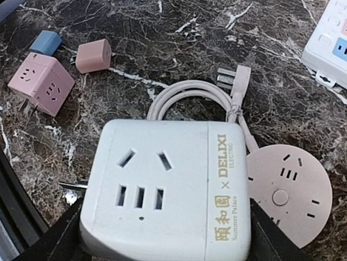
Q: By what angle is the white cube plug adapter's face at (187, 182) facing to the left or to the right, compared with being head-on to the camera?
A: 1 degree to the left
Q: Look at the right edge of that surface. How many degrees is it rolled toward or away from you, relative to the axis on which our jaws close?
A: 5 degrees toward me
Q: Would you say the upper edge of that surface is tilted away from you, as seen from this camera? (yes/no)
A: yes
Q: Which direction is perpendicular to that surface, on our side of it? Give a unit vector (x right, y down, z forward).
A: (-0.07, -0.56, -0.83)
